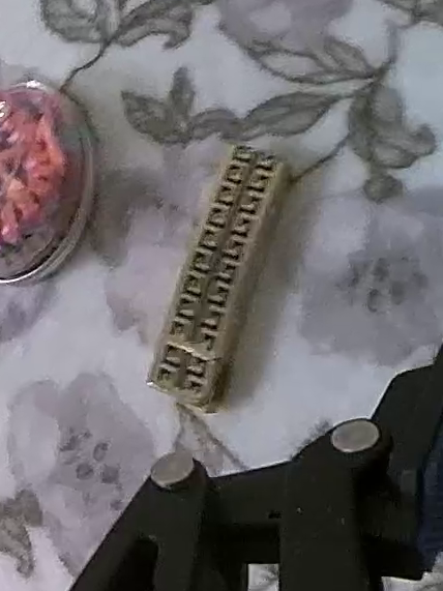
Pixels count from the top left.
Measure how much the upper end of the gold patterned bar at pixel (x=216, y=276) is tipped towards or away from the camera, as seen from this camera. 5° away
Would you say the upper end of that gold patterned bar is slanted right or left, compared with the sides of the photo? right
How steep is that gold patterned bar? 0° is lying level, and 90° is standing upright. 0°
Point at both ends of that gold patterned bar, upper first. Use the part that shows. (x=262, y=150) and (x=181, y=405)
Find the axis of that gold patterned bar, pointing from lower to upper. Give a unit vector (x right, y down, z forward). (0.33, -0.94, 0.07)
